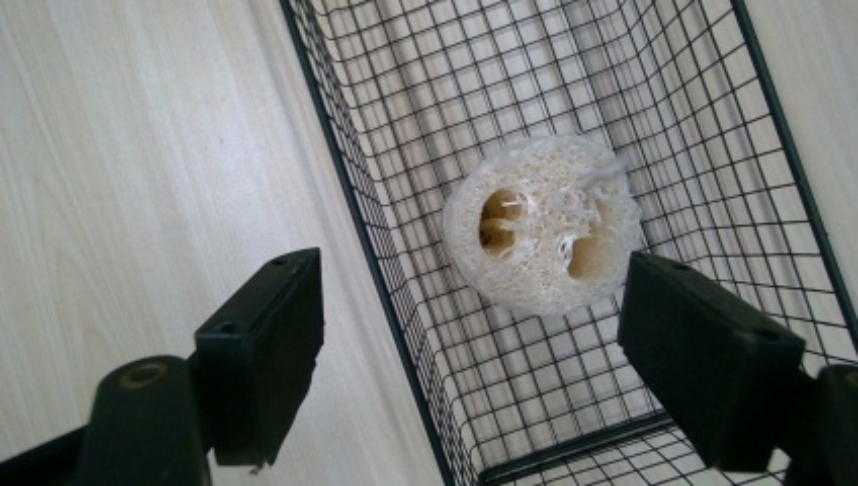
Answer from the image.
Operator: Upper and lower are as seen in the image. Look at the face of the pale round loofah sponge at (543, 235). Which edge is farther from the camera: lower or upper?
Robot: Lower.
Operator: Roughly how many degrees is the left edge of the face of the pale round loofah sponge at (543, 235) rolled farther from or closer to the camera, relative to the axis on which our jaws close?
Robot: Farther by 6°.
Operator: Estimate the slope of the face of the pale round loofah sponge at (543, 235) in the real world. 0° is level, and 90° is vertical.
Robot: 12°.
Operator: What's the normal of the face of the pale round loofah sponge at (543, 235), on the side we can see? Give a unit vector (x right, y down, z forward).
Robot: (-0.10, 0.20, -0.97)
